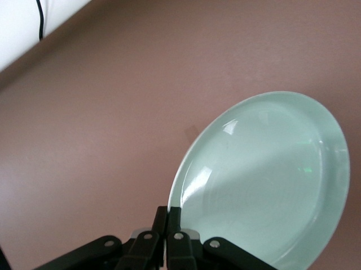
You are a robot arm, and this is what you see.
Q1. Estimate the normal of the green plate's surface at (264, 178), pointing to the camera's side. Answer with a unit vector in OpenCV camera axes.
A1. [0.22, 0.19, -0.96]

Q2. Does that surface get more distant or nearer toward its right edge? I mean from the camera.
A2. More distant.

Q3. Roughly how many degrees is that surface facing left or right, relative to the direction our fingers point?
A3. Right by 13 degrees.

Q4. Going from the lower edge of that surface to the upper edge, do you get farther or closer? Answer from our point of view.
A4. Closer.

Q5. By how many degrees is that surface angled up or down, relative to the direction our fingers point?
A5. Down by 7 degrees.

